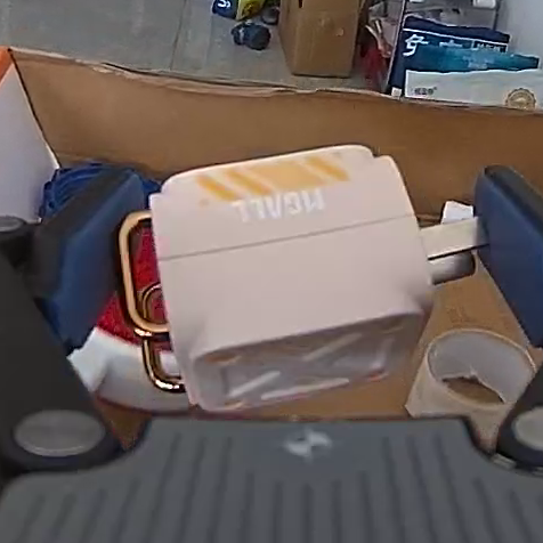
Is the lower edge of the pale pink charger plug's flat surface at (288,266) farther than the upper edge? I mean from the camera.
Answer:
no
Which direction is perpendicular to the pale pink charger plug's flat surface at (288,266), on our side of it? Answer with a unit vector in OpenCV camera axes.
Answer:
x=0.03, y=-0.30, z=-0.95
